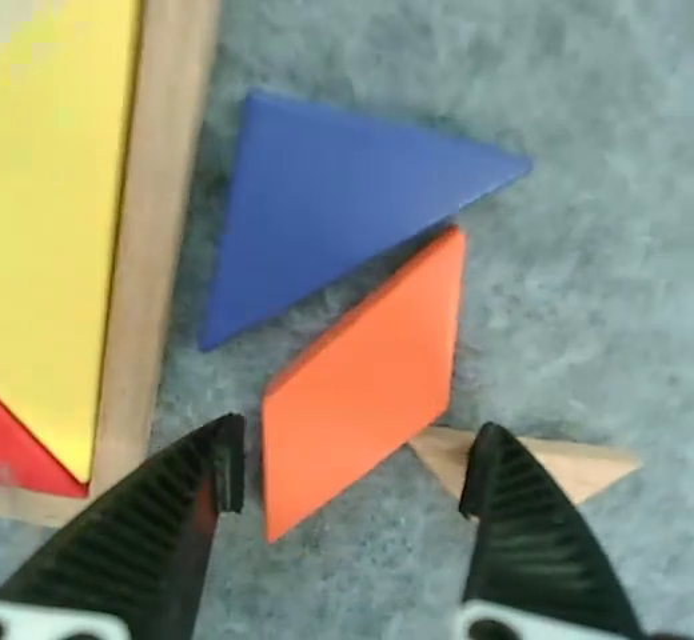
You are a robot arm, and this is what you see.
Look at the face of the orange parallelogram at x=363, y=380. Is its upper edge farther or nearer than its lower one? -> Nearer
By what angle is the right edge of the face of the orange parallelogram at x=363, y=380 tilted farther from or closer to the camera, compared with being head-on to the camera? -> 7 deg farther
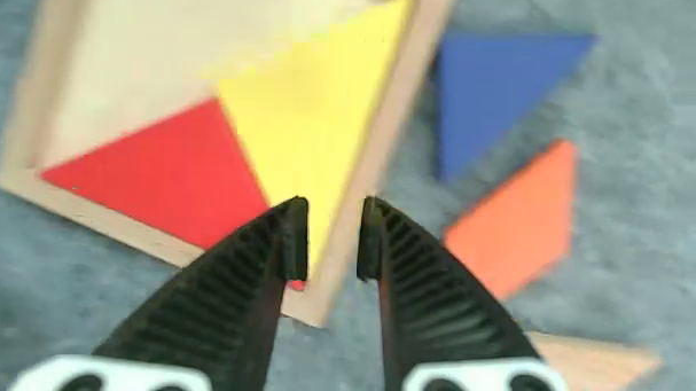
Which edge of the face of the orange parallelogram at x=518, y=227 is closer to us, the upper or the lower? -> Upper
